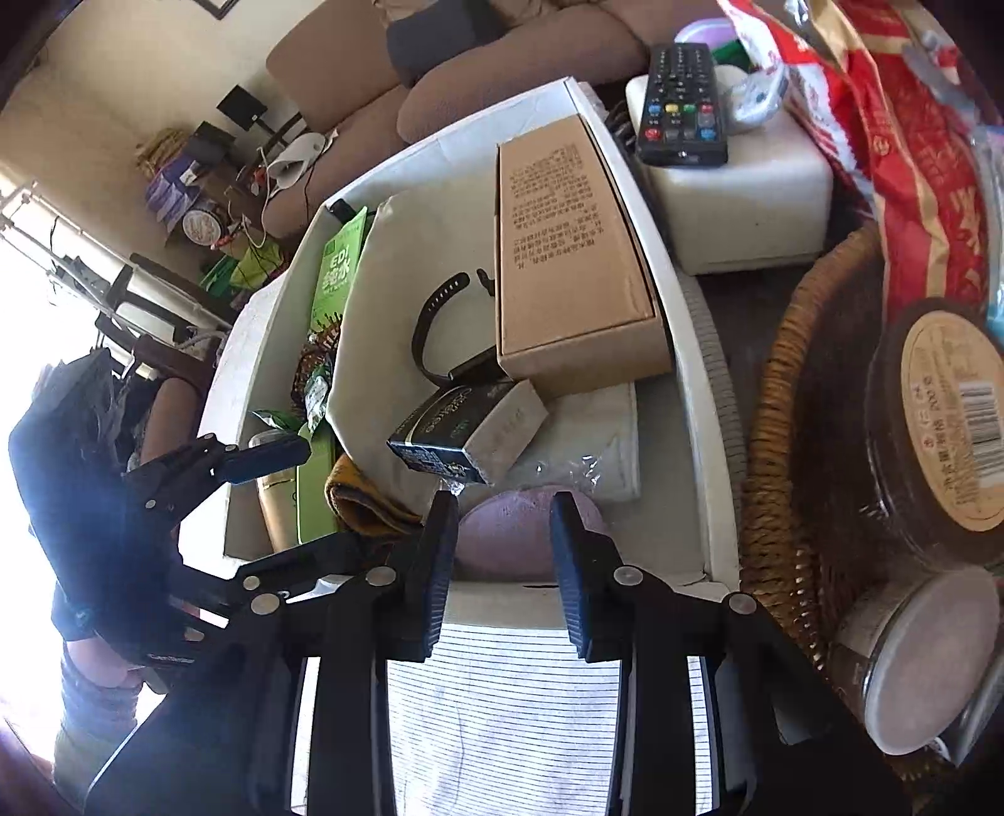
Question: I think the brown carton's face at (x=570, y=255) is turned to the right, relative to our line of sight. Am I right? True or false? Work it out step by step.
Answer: Normal (right, down, forward): [-0.47, -0.36, -0.80]
Result: false

